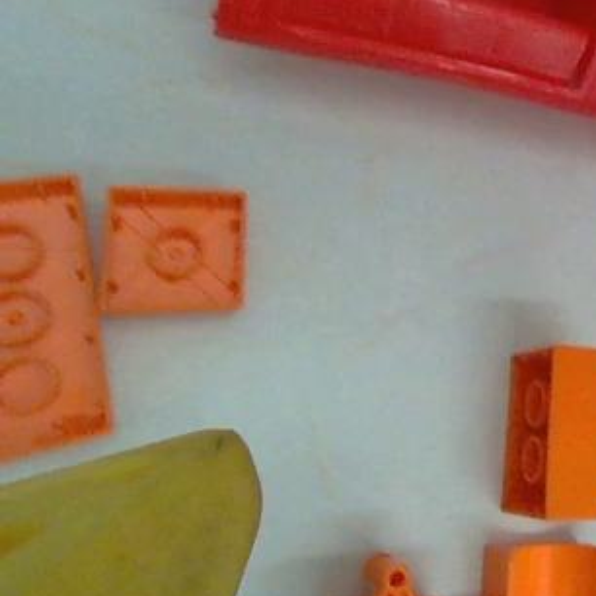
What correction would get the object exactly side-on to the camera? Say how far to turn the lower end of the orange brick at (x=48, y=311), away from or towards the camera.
Turn it 8° away from the camera
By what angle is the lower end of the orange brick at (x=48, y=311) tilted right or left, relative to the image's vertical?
2° right
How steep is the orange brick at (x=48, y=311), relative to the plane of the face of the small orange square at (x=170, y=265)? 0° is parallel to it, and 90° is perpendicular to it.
3°
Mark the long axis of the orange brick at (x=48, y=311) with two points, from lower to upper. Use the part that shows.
(x=53, y=449) and (x=43, y=178)
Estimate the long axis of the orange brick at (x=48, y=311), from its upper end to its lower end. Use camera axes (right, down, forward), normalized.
(0.12, 0.99, -0.11)
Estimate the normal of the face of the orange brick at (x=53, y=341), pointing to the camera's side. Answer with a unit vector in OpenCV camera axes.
(0.12, -0.13, -0.98)
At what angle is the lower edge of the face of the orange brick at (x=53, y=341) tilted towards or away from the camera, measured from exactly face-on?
5° towards
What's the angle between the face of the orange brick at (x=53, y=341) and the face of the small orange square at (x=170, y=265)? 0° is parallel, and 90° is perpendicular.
4°
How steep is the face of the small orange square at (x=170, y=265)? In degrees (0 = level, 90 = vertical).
4°
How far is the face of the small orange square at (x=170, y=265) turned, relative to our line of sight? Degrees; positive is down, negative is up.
-7
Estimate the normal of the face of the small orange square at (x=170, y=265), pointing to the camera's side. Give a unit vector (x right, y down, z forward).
(0.17, -0.08, -0.98)
